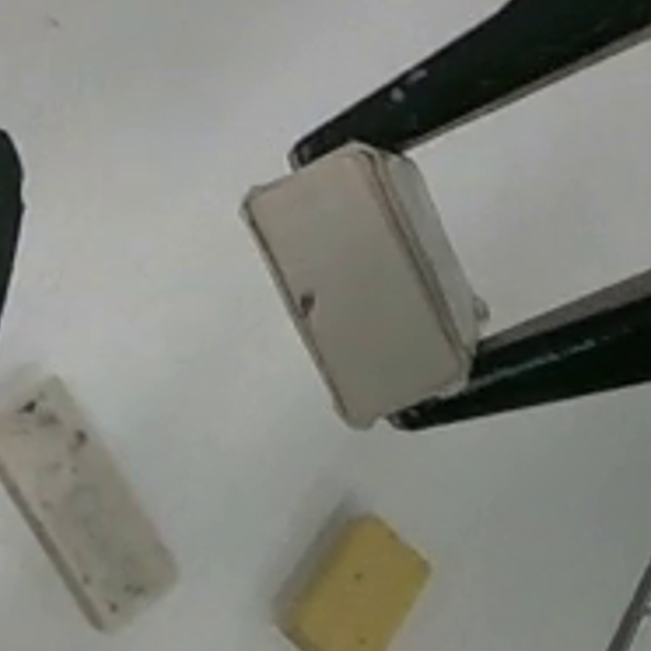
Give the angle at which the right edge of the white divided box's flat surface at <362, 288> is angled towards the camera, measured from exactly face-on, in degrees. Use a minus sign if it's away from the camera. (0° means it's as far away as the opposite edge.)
10

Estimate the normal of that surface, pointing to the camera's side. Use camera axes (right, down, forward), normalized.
(-0.19, 0.15, -0.97)

